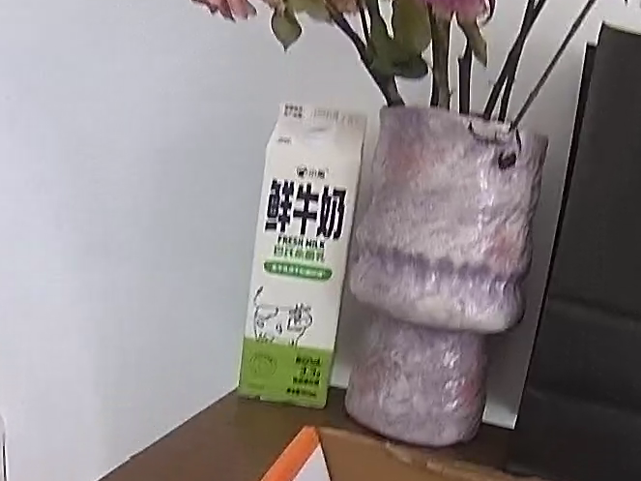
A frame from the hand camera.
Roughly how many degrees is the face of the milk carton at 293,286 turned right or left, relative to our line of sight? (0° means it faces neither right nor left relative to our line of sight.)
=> Left by 7°
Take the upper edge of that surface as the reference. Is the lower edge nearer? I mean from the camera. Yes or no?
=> No
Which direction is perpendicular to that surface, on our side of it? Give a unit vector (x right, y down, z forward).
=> x=-0.08, y=0.10, z=-0.99
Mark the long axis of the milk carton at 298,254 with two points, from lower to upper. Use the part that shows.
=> 279,402 and 319,108
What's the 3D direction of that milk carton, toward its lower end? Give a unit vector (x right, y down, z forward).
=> x=-0.14, y=0.99, z=0.10
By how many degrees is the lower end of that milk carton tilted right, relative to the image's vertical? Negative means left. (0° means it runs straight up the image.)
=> -8
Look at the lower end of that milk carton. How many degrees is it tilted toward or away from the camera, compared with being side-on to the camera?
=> Away from the camera by 7°
